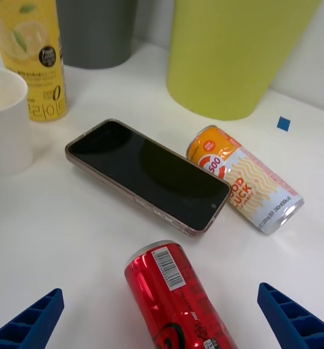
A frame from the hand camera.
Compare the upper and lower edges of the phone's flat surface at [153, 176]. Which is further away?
the upper edge
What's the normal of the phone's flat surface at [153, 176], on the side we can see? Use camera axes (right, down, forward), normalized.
(0.18, -0.70, -0.70)
